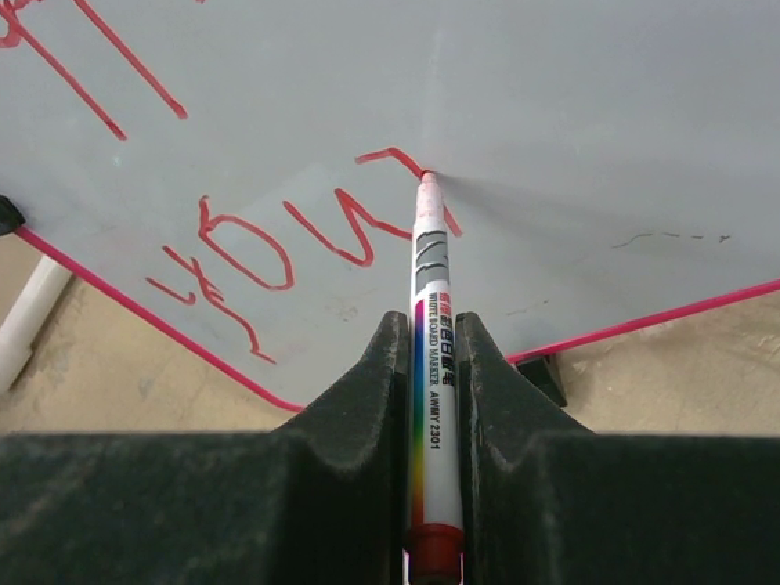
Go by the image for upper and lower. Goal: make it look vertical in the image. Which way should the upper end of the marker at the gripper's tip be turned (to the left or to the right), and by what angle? Turn it 1° to the right
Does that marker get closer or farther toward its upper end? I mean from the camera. Farther
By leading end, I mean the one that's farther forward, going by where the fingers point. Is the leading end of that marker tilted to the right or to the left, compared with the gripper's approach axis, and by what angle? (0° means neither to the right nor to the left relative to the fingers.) 1° to the left
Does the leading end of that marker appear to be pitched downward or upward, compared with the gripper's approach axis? Downward
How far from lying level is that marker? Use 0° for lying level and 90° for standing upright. 34°
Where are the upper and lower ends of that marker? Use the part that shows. column 428, row 173 and column 437, row 584
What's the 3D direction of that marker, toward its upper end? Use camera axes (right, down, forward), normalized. x=0.04, y=-0.56, z=0.83
